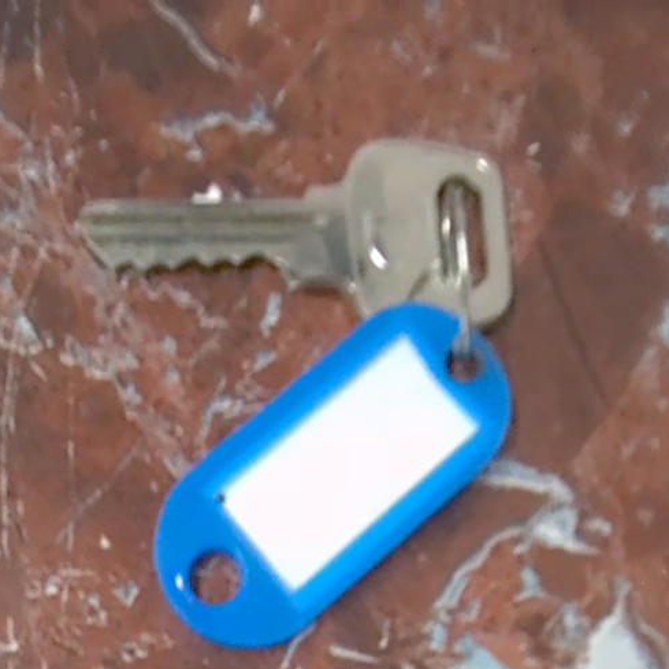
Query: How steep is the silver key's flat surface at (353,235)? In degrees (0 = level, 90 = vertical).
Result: 3 deg
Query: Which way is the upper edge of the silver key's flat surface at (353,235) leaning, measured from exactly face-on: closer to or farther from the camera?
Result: farther
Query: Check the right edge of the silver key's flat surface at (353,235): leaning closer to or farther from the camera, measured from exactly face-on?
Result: farther
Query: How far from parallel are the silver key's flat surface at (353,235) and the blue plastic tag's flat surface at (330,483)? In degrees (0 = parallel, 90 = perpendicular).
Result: 4 deg
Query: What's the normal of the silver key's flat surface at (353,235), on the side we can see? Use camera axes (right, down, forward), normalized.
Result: (0.16, -0.57, -0.81)
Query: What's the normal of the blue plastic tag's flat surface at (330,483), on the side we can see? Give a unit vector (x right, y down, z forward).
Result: (0.17, -0.51, -0.84)
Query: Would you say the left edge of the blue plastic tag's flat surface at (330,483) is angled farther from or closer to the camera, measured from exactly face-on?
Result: closer
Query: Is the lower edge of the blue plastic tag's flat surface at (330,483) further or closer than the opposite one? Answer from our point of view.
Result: closer
